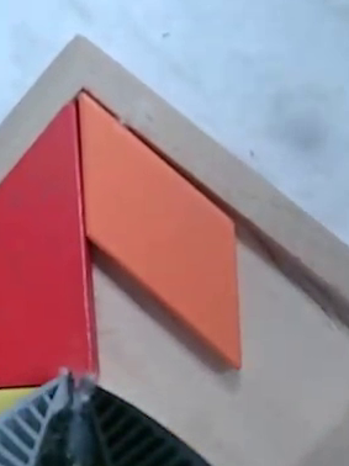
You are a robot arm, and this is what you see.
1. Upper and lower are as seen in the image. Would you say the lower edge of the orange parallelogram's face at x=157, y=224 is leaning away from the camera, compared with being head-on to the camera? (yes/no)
no
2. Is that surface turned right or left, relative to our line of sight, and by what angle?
0 degrees
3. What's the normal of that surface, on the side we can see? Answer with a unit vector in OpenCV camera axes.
[0.03, -0.13, -0.99]
